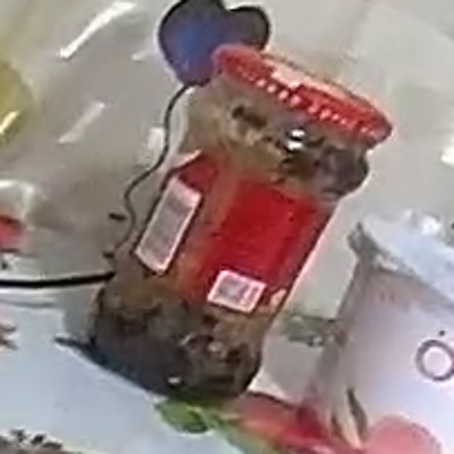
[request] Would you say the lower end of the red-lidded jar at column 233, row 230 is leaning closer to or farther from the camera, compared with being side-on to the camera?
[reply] Farther from the camera
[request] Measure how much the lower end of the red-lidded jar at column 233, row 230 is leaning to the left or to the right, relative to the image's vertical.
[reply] 25° to the left
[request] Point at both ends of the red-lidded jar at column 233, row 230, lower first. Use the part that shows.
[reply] column 159, row 394 and column 308, row 69
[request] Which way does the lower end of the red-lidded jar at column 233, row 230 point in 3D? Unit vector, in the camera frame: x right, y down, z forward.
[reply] [-0.38, 0.89, 0.23]
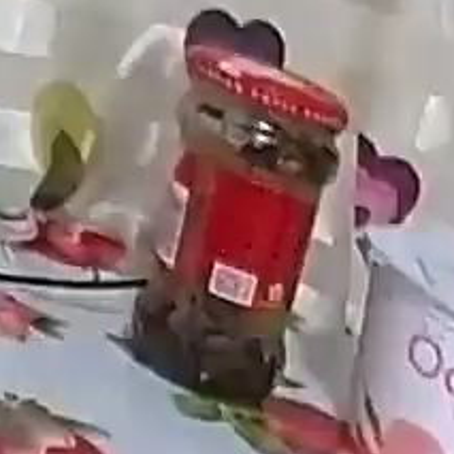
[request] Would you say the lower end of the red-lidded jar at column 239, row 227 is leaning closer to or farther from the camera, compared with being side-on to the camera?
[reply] Farther from the camera
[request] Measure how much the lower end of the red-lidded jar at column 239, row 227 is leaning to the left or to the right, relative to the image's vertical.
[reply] 12° to the left
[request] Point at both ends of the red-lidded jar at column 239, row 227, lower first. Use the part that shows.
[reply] column 198, row 392 and column 271, row 63
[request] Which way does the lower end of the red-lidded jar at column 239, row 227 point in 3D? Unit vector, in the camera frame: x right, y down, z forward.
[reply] [-0.28, 0.93, 0.24]
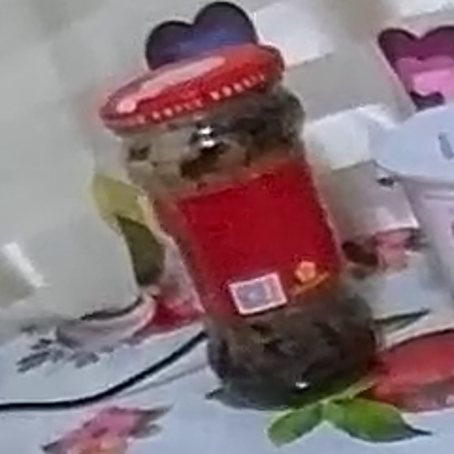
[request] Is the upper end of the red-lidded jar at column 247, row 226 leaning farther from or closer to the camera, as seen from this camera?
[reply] Closer to the camera
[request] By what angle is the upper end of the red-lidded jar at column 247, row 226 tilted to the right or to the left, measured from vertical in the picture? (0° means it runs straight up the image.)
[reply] 20° to the left
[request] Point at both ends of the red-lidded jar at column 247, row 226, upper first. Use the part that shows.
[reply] column 185, row 59 and column 307, row 397
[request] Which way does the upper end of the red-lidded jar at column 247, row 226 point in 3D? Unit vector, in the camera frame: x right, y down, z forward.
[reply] [-0.31, -0.90, -0.31]
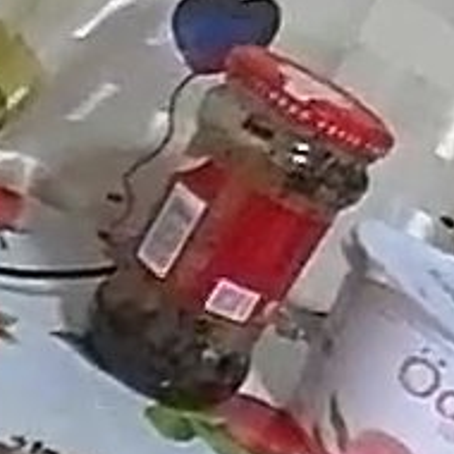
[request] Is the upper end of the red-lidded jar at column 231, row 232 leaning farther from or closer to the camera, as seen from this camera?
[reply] Closer to the camera
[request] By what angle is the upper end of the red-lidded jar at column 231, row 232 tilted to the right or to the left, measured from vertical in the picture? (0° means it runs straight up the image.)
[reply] 31° to the right
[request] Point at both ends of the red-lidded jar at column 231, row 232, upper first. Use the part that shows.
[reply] column 323, row 78 and column 138, row 389
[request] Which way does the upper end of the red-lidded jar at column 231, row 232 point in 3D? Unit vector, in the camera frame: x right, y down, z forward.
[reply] [0.49, -0.83, -0.26]
